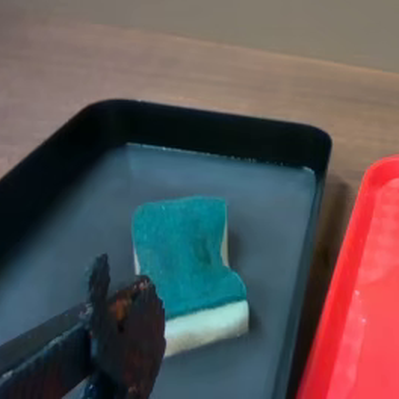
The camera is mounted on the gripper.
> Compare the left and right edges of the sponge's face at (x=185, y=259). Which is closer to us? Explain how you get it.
Normal (right, down, forward): x=-0.08, y=-0.77, z=-0.64
Result: Right
